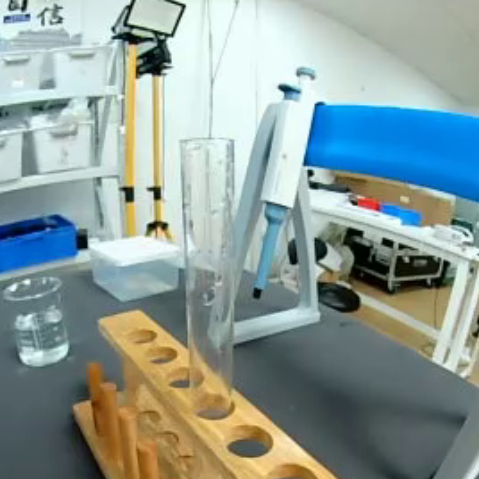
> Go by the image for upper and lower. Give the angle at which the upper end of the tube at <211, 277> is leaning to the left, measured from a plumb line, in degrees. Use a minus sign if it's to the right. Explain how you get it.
Ends: upper <209, 138>; lower <211, 419>
Axis, lower to upper (right, down, forward): [0.03, -0.97, -0.23]
Up: [0.04, -0.98, -0.22]
Result: 1
